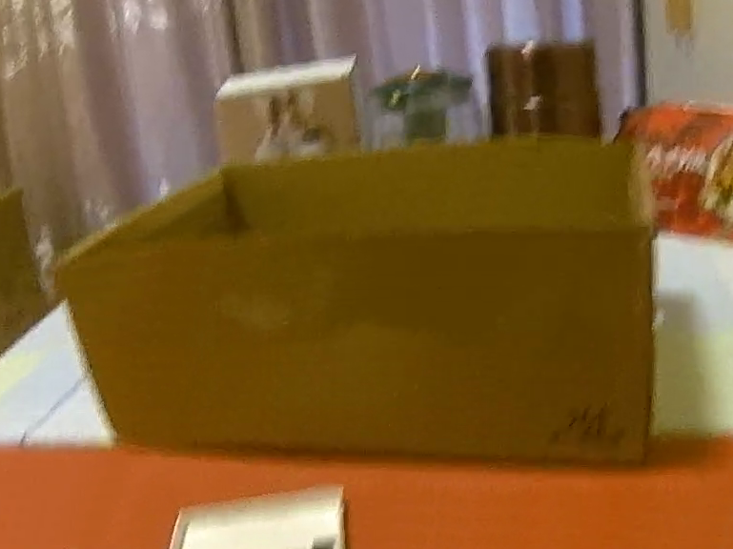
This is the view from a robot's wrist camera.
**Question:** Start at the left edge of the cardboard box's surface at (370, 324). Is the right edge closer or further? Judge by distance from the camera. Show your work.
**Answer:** Normal (right, down, forward): [-0.31, 0.40, -0.86]
Result: closer

